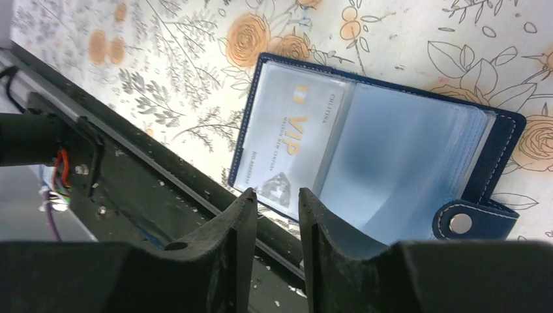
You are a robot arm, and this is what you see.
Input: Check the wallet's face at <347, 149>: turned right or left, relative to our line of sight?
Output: left
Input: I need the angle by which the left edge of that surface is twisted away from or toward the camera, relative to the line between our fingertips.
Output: 32° away from the camera
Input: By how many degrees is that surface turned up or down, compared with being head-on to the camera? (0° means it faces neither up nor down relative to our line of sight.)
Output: 0°
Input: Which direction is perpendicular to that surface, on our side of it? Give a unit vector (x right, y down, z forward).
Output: (-0.55, 0.02, -0.84)
